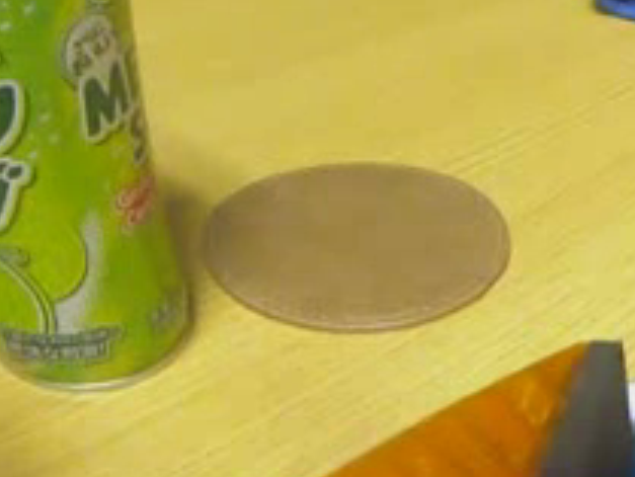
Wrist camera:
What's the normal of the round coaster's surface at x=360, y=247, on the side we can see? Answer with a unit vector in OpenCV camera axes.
[-0.07, -0.82, -0.57]

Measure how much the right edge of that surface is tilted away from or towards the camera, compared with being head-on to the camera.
5° towards the camera

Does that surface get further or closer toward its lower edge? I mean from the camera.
closer

